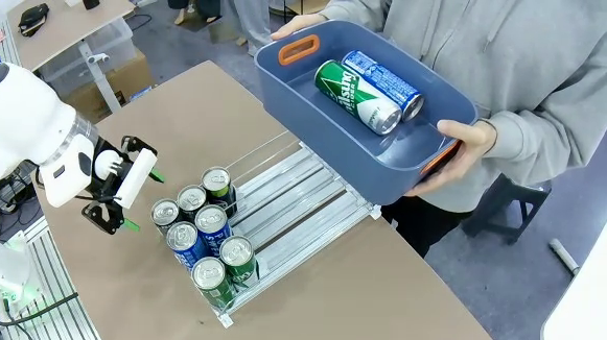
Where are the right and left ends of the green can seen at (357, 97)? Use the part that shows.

(395, 126) and (318, 69)

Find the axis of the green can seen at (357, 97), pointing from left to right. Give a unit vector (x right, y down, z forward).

[0.66, 0.61, -0.43]

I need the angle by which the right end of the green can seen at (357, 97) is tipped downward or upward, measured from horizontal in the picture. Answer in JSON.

{"direction": "down", "degrees": 36}

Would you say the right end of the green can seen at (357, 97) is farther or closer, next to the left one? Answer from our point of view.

closer

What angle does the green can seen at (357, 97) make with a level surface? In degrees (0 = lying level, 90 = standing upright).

0°

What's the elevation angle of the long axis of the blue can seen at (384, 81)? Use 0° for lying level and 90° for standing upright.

1°

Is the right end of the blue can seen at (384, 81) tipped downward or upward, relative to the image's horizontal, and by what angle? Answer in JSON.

{"direction": "down", "degrees": 36}

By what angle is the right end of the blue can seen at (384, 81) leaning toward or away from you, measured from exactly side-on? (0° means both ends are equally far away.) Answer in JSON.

{"direction": "toward", "degrees": 23}

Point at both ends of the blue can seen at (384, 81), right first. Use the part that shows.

(421, 109) and (346, 54)

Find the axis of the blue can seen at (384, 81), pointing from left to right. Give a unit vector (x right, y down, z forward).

[0.67, 0.63, -0.40]

